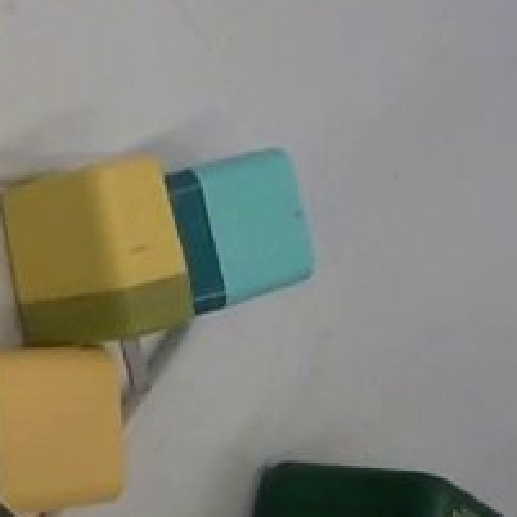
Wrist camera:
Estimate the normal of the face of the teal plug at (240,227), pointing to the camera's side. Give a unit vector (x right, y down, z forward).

(0.70, -0.11, -0.70)

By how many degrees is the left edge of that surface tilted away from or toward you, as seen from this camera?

toward by 44°

